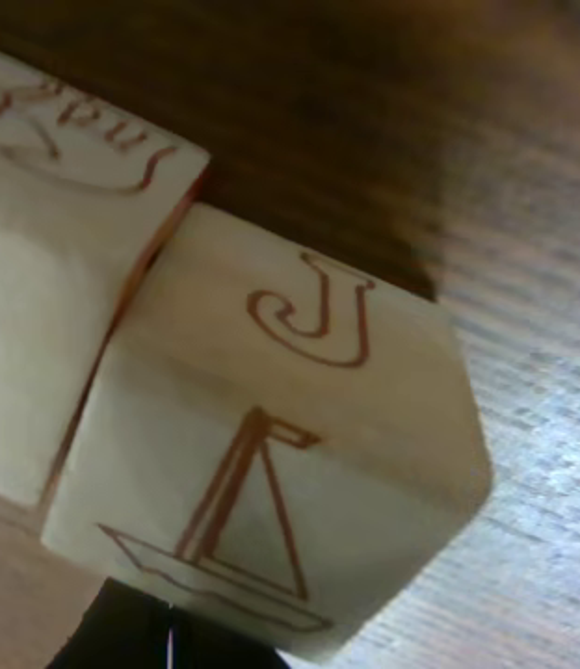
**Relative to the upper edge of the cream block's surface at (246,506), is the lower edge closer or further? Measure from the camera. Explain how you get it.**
Normal (right, down, forward): [-0.06, 0.52, -0.85]
Result: Further.

